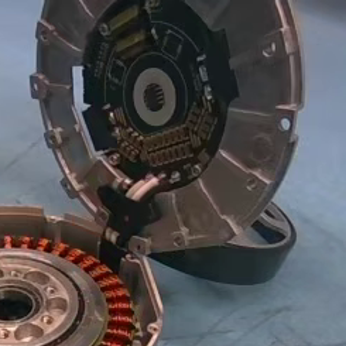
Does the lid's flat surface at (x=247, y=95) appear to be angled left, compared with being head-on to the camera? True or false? true
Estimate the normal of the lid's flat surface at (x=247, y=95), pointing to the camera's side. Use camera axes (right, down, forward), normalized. [-0.65, 0.19, -0.73]
